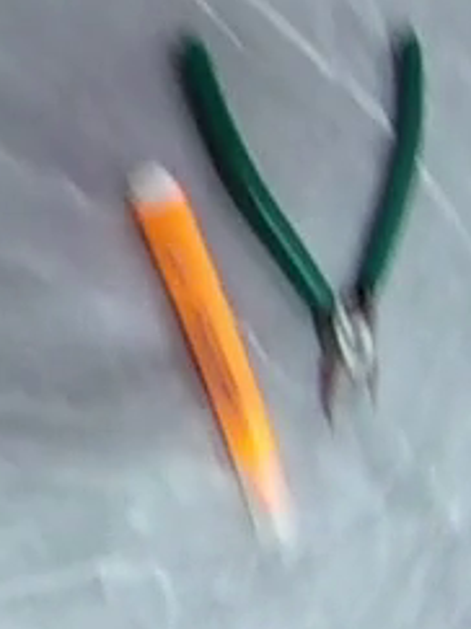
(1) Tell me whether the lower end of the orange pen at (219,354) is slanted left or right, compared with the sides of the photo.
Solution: Right
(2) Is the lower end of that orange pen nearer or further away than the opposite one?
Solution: Further away
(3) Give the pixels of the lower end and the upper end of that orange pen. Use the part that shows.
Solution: (280,543) and (144,167)
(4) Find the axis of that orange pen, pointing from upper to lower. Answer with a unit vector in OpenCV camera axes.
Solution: (0.36, 0.85, 0.39)
